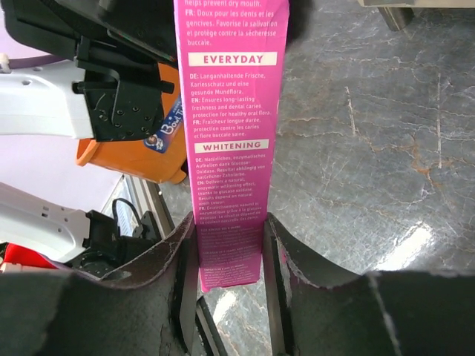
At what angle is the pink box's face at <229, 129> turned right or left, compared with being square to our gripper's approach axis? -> 10 deg right
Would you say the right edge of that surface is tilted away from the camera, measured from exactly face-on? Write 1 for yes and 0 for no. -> 1
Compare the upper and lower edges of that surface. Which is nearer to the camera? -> the upper edge
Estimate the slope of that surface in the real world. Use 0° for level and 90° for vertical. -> 76 deg
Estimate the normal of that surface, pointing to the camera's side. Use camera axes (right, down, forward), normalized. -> [0.18, 0.55, -0.82]
